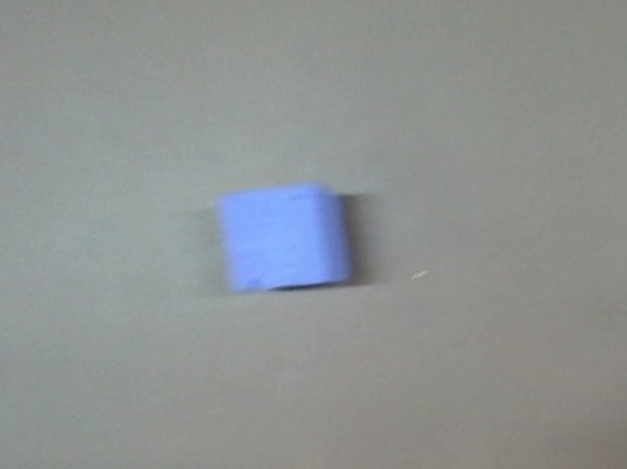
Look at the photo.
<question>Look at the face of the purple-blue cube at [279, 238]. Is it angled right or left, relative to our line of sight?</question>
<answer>left</answer>
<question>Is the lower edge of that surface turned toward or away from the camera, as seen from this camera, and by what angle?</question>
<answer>2° away from the camera</answer>
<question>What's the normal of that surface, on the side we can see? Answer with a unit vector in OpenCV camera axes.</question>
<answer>(-0.23, 0.02, -0.97)</answer>
